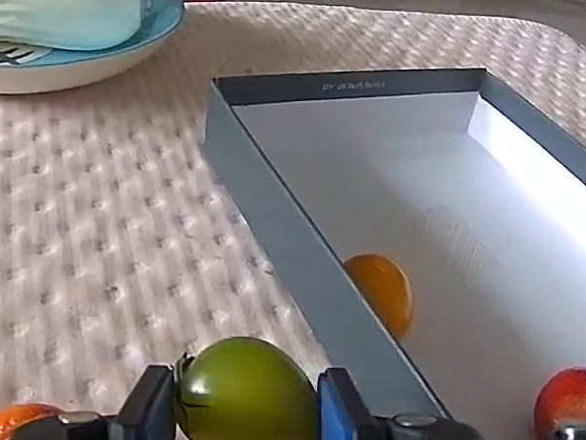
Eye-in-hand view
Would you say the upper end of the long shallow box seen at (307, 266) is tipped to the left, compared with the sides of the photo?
yes

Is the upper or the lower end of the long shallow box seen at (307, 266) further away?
upper

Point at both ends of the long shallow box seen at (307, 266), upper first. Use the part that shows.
(193, 99) and (420, 433)

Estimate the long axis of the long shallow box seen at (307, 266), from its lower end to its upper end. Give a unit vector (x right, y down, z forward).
[-0.40, -0.56, 0.72]

